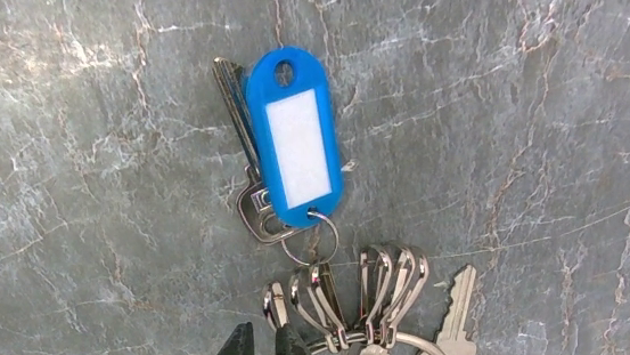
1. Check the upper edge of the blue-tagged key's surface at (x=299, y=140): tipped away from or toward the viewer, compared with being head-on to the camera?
toward the viewer
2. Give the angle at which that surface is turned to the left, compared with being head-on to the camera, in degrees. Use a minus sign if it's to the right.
-23
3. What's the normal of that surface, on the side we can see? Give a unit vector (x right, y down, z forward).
(0.41, 0.29, -0.86)
